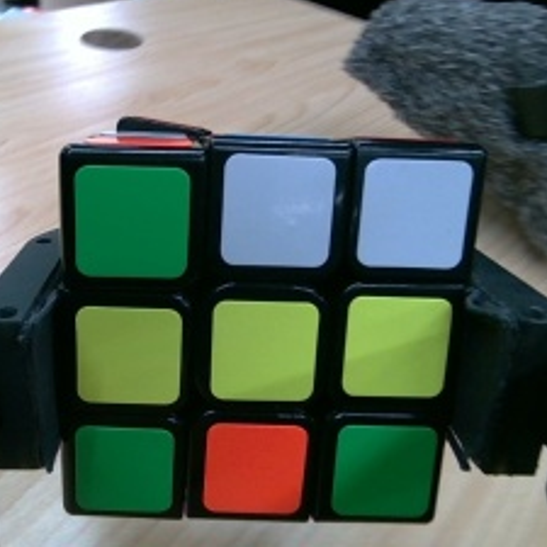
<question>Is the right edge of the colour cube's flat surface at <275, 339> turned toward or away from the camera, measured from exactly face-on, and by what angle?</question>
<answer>8° away.</answer>
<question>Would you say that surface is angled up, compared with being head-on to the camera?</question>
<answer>No.</answer>
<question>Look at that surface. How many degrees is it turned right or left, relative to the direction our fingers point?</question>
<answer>2° left.</answer>
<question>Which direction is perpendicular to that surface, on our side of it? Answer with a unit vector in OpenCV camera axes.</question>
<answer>(0.12, 0.23, -0.97)</answer>
